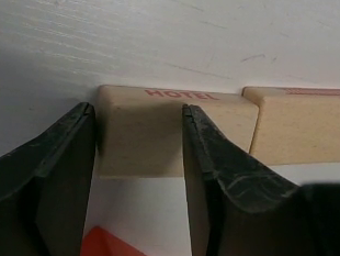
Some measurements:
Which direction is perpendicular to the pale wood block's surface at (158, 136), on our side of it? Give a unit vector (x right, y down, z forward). [0.40, 0.38, -0.83]
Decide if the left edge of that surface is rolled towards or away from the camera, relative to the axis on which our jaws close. Towards the camera.
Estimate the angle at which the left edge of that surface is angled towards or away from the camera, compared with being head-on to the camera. 24 degrees towards the camera.
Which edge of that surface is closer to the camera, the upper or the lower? The upper edge.
